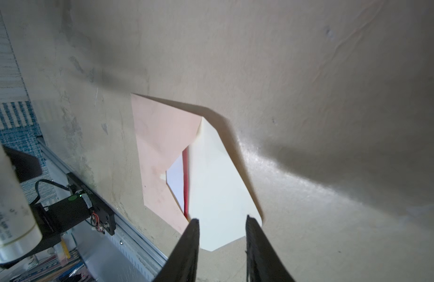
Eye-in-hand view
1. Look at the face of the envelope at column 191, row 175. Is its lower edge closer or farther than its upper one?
Farther.
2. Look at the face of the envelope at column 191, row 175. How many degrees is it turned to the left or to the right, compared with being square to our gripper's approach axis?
31° to the left.
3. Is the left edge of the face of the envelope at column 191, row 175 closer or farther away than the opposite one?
Farther away.
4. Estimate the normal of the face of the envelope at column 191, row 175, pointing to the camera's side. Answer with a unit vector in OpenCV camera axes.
x=-0.54, y=0.32, z=-0.78
